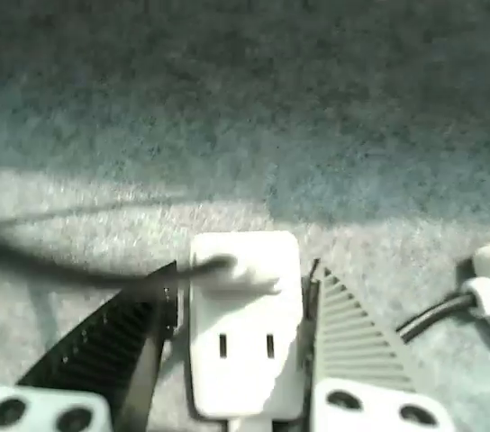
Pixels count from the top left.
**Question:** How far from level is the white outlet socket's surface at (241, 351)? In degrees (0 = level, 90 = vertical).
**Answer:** 8 degrees.

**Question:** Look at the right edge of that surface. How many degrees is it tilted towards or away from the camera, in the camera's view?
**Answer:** 4 degrees away from the camera.

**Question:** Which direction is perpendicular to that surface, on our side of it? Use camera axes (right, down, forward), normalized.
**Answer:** [0.08, -0.21, -0.97]

